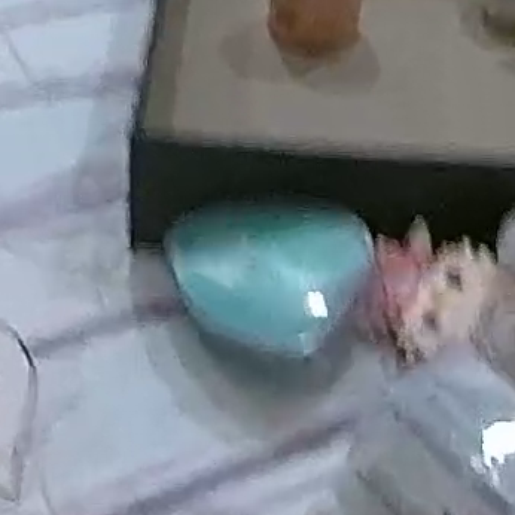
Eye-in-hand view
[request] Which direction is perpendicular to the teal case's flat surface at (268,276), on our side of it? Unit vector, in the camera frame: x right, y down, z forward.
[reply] (-0.22, -0.59, -0.78)
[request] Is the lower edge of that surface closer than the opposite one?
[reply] yes
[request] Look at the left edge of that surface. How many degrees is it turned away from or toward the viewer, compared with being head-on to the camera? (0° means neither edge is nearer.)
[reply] away by 15 degrees
